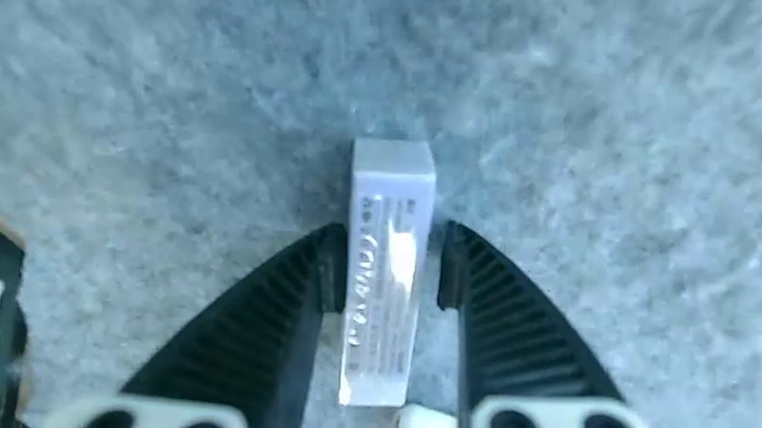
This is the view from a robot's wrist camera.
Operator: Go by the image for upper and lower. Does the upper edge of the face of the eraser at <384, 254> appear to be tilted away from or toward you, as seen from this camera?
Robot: toward
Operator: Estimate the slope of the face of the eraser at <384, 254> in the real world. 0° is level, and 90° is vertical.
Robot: 5°
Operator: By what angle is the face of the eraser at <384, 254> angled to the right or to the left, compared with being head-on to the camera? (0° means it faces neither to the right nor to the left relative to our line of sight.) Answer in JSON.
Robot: {"direction": "right", "degrees": 1}
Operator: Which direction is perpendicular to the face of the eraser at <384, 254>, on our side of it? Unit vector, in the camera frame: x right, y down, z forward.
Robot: (0.01, 0.58, -0.81)
